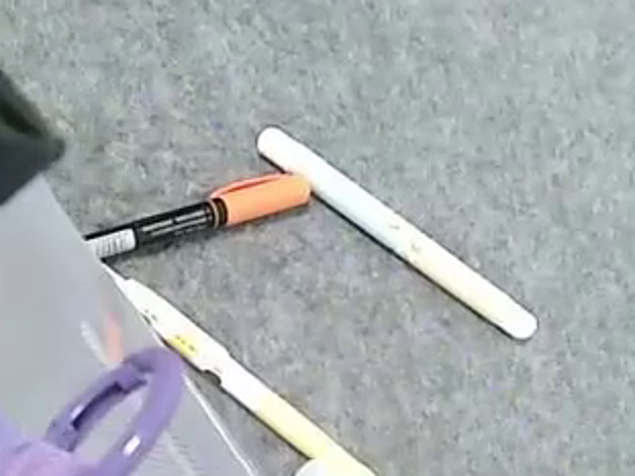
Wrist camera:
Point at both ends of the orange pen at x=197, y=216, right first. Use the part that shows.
x=309, y=180 and x=89, y=250
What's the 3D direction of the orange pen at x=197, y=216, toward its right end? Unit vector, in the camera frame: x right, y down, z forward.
x=0.77, y=-0.24, z=0.59
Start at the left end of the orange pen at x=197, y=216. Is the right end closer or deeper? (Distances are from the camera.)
Deeper
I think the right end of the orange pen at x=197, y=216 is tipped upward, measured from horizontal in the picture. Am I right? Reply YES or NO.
YES
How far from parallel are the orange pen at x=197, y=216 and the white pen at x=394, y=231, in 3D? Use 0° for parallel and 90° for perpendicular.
54 deg
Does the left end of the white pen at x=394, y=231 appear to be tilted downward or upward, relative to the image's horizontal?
Up
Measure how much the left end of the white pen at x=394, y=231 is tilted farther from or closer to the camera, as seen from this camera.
17 deg closer
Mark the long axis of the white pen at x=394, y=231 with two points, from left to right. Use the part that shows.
x=261, y=132 and x=532, y=334
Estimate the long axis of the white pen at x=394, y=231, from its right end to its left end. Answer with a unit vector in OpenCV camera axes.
x=-0.78, y=-0.58, z=-0.22
